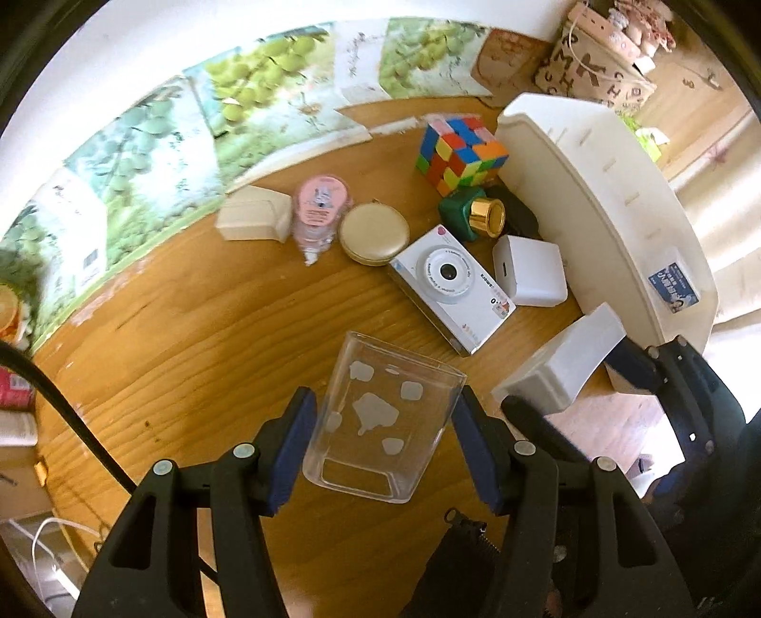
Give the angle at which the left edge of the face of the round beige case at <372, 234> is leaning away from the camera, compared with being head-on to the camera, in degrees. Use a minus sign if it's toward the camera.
-6

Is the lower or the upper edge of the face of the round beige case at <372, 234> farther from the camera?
The upper edge.

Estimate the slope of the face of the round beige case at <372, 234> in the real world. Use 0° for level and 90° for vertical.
1 degree.

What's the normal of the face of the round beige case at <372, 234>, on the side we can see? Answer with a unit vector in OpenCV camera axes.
x=0.12, y=-0.24, z=-0.96

